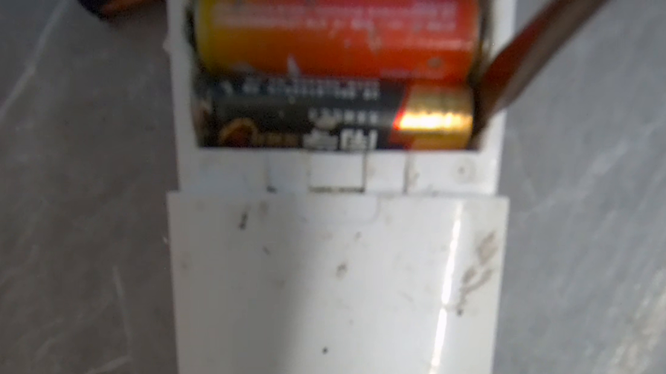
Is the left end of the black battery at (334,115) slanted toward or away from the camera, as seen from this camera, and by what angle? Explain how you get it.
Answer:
Ends: left (193,111); right (473,119)
Axis, right to left (right, down, forward): x=-1.00, y=-0.03, z=0.02
Result: 1 degree away
